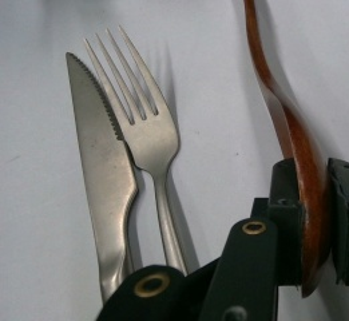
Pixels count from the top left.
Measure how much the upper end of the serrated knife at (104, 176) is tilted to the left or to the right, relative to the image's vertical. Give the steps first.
Ends: upper (84, 54); lower (125, 294)
Result: 10° left
